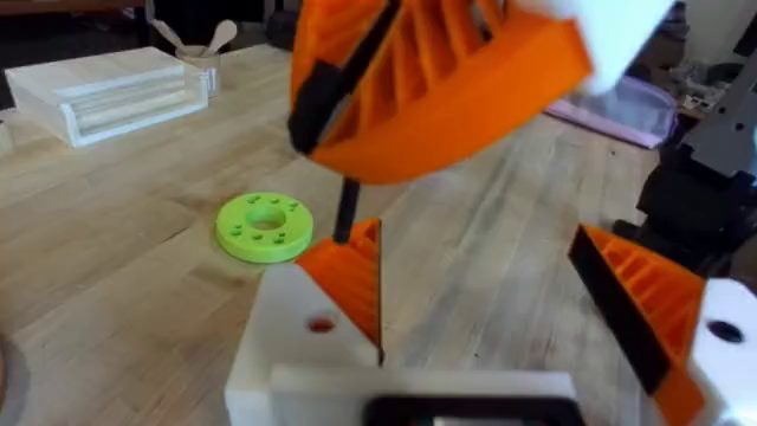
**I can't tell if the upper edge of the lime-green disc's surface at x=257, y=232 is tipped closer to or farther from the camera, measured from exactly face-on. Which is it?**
farther from the camera

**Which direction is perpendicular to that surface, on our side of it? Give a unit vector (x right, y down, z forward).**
x=0.17, y=-0.79, z=-0.59

